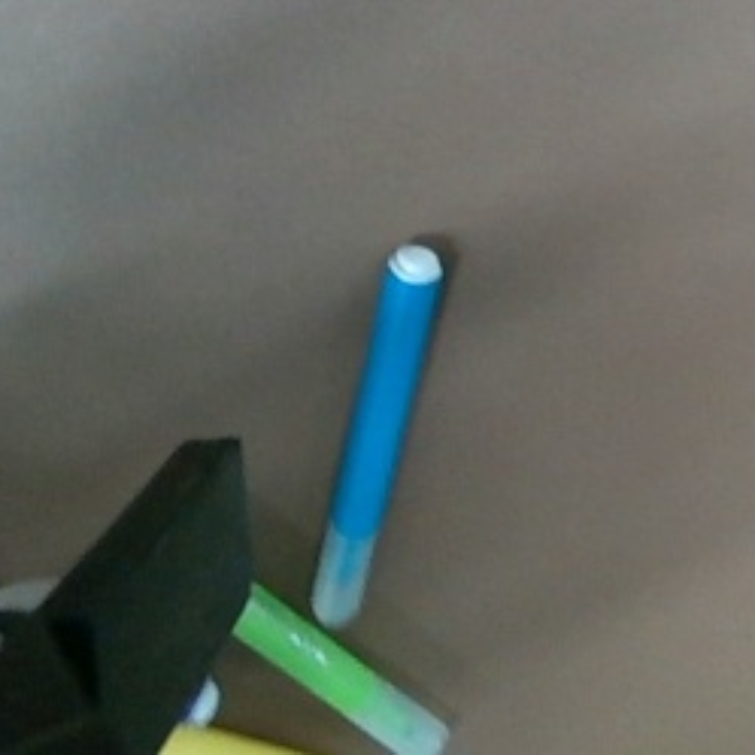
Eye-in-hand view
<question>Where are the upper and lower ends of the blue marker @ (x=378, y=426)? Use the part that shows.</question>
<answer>(x=420, y=246) and (x=330, y=626)</answer>
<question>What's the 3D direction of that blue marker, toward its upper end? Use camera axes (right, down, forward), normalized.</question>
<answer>x=0.17, y=-0.82, z=-0.55</answer>
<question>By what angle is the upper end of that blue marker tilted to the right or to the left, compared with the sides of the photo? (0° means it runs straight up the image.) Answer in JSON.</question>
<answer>{"direction": "right", "degrees": 13}</answer>
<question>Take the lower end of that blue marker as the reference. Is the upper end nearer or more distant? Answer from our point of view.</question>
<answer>Nearer</answer>
